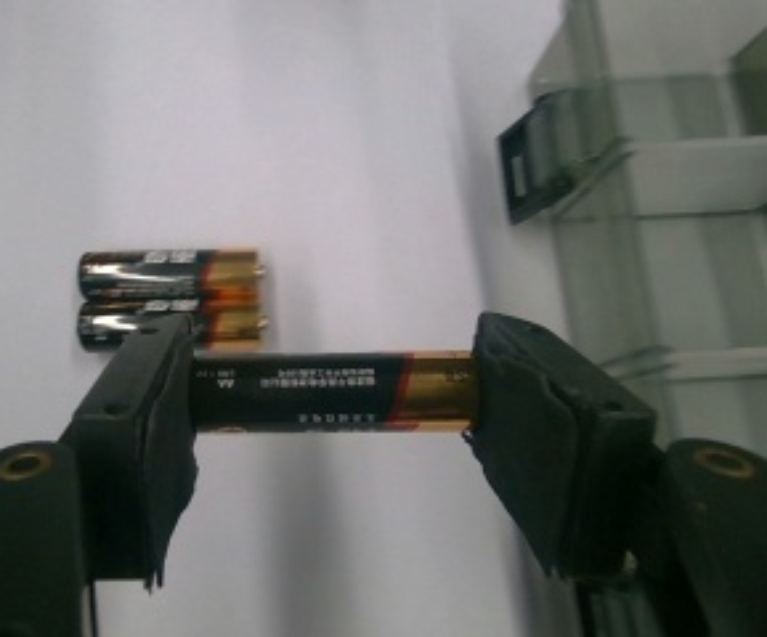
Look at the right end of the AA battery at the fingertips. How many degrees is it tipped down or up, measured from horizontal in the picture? 0°
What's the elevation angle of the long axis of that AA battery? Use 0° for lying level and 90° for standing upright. 2°
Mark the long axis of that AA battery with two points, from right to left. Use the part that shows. <476, 393> and <192, 394>
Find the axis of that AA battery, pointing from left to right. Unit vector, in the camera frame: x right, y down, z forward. [0.99, -0.01, 0.13]
